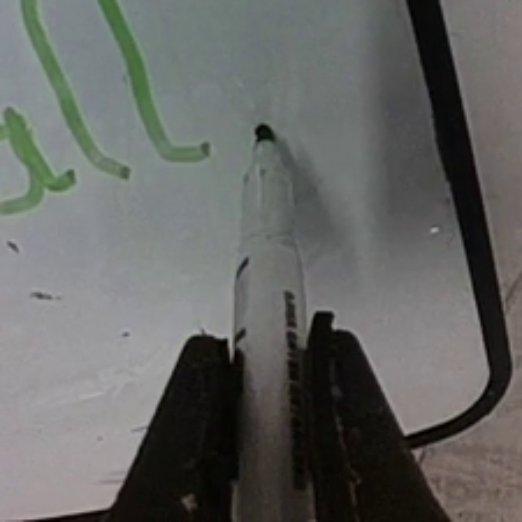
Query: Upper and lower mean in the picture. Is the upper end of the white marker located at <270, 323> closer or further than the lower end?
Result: Further
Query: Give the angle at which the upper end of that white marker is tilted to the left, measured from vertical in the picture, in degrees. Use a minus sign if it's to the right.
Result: 1
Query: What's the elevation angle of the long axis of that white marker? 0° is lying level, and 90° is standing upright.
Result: 43°
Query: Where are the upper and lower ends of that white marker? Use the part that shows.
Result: <267, 126> and <273, 521>
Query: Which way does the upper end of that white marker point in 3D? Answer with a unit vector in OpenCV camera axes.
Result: [0.00, -0.50, 0.87]
